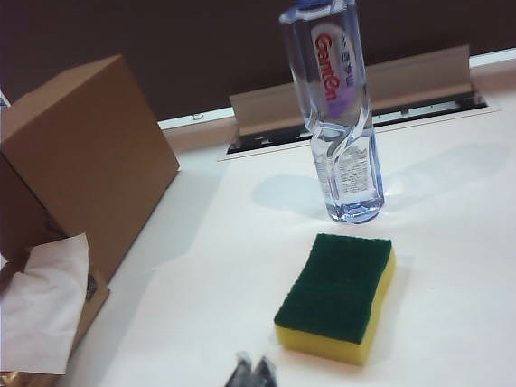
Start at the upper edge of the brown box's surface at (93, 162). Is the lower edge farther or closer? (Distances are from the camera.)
Closer.
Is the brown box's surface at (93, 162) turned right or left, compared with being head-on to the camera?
Right.
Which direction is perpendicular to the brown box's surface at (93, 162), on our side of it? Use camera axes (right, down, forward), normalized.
(0.93, -0.16, -0.33)
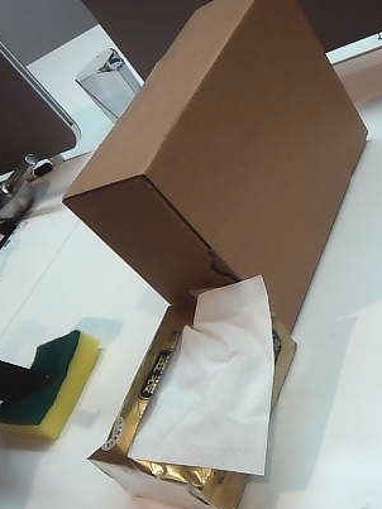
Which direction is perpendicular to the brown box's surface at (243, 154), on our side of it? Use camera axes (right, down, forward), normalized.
(0.69, -0.11, -0.71)
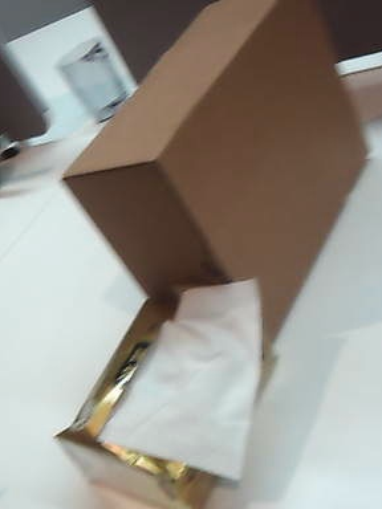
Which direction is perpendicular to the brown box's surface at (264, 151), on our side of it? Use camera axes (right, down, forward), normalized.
(0.77, -0.04, -0.63)
